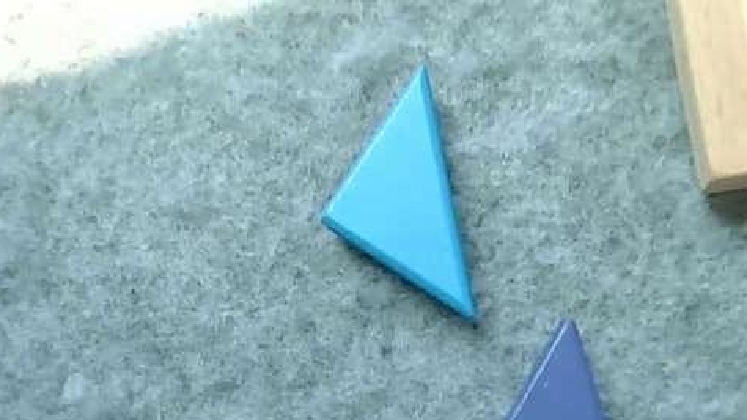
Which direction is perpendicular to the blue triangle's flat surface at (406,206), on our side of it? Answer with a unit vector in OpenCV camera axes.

(-0.24, -0.29, -0.93)

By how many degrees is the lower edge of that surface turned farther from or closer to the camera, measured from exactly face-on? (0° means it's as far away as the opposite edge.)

closer to the camera by 17 degrees

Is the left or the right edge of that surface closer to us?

the right edge

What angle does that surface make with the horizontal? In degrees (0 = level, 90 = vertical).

1 degree

